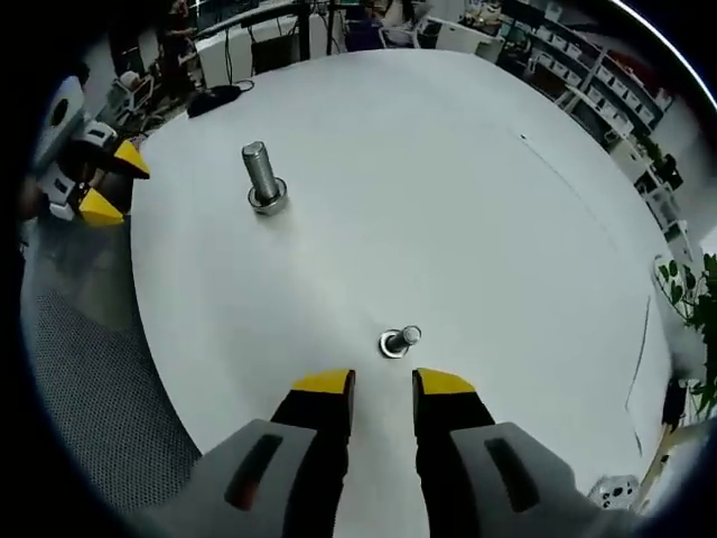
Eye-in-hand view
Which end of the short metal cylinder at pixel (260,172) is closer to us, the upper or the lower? the upper end
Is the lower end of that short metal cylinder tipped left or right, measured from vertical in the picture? right
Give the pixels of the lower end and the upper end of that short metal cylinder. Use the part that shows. (271,200) and (251,143)
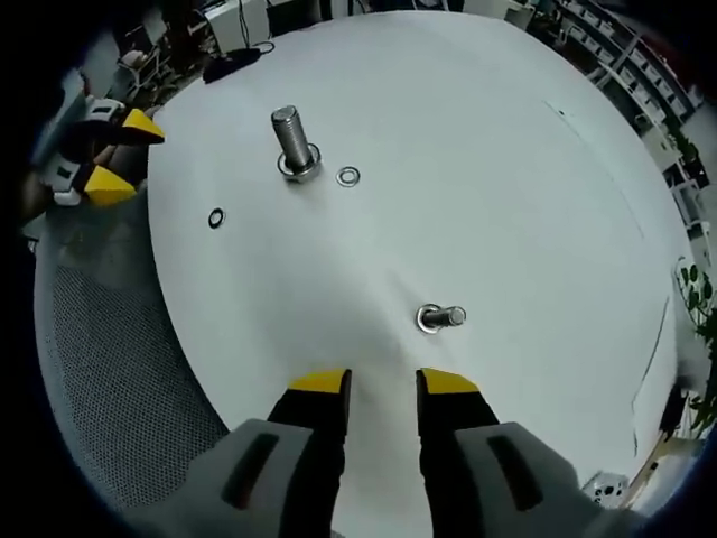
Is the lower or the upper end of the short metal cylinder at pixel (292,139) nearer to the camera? the upper end
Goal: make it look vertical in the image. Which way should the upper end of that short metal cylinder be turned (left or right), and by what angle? turn it 19° right
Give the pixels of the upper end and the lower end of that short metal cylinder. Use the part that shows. (281,107) and (303,171)
